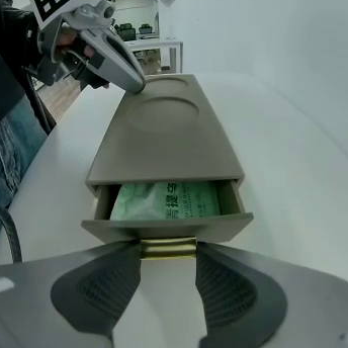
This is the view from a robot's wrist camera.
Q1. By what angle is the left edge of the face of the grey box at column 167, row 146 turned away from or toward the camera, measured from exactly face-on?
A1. 4° away

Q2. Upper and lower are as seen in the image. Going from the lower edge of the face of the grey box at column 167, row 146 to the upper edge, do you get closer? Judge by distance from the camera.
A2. no

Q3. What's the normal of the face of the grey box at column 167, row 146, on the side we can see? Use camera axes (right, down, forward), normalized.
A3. (-0.02, -0.62, -0.78)

